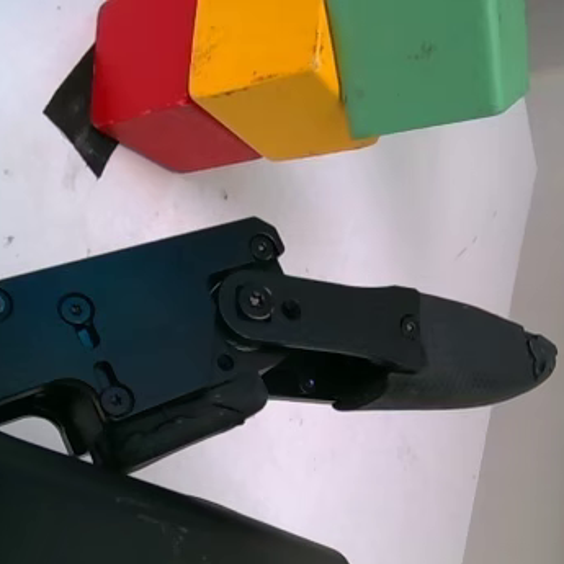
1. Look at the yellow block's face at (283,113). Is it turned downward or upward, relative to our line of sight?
downward
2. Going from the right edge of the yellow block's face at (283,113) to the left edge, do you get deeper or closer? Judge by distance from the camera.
deeper
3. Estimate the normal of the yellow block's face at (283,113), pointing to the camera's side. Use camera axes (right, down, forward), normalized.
[-0.10, 0.96, -0.25]
